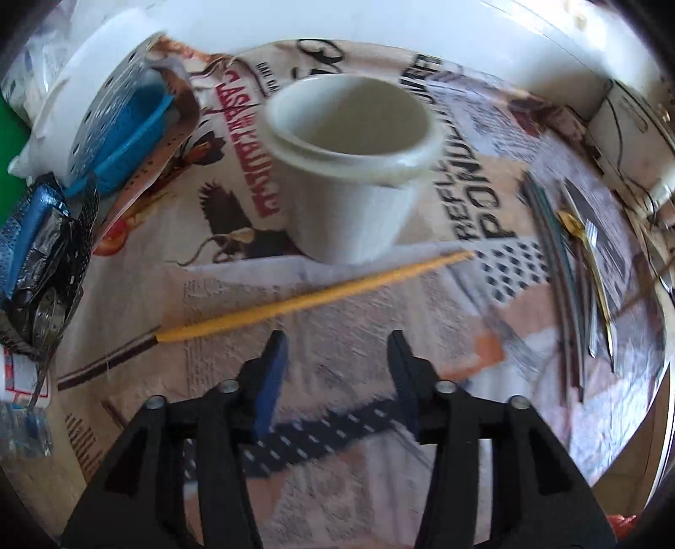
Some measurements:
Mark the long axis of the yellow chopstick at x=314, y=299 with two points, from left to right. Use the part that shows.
x=156, y=340 and x=472, y=251
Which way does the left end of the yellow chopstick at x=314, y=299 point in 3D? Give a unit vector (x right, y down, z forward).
(-0.95, 0.26, -0.17)
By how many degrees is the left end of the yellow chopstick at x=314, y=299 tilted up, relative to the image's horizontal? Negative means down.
-16
